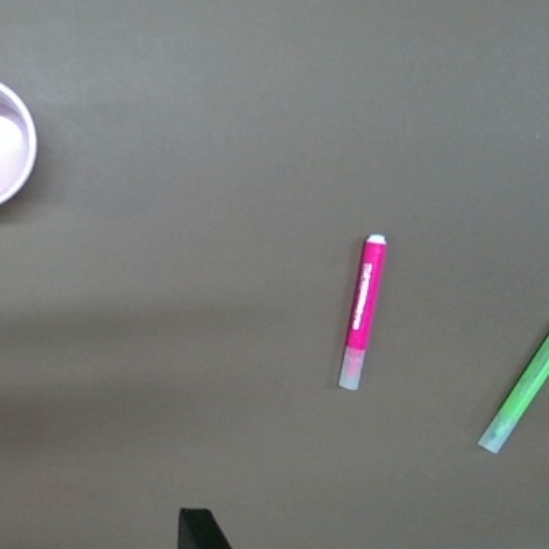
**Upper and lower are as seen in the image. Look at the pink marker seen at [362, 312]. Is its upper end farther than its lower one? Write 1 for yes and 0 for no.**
0

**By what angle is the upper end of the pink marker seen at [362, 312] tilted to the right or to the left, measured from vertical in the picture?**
11° to the right

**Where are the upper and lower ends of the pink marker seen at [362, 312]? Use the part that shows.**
[377, 235] and [347, 388]

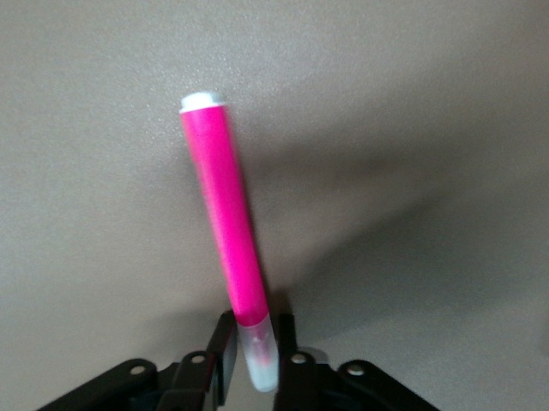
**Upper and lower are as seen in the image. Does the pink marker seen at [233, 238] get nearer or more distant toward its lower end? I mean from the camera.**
More distant

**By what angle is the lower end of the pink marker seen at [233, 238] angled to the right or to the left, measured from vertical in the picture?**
12° to the right

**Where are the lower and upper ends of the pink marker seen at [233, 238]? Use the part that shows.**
[267, 391] and [201, 92]

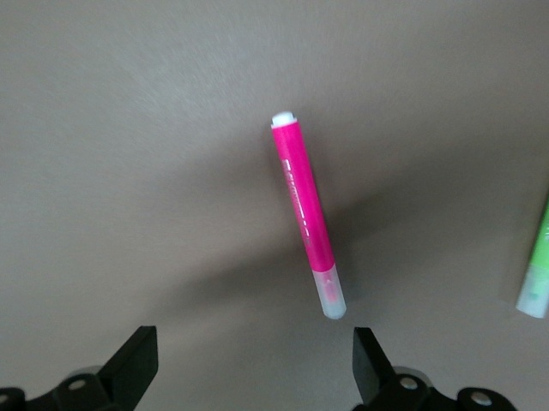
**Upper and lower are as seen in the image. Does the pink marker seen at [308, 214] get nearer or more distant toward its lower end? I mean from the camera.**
More distant

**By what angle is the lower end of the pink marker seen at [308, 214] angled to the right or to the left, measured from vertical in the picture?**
16° to the right

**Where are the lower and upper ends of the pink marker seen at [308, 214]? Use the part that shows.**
[337, 318] and [280, 113]

